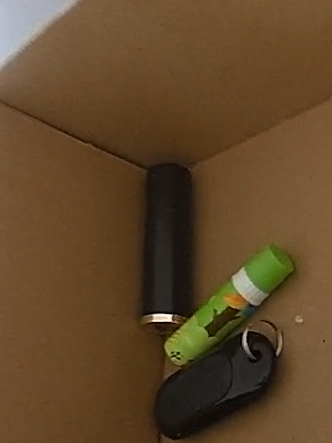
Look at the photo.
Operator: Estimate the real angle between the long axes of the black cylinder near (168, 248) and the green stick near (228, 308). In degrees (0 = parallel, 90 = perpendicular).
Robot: 60°
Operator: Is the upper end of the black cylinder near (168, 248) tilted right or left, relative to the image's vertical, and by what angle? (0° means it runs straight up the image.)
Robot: right by 2°
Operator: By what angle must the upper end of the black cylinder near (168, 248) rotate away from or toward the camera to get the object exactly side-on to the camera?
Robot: turn it toward the camera by 24°
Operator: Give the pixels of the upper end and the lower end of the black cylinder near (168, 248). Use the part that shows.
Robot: (170, 163) and (165, 333)
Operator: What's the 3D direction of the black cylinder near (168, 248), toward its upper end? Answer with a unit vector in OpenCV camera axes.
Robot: x=0.03, y=-0.90, z=0.43
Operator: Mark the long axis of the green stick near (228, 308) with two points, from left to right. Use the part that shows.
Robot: (169, 363) and (285, 251)
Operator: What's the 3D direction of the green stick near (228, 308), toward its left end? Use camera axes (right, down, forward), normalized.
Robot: x=-0.64, y=0.70, z=0.32
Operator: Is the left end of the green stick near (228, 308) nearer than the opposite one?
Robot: nope
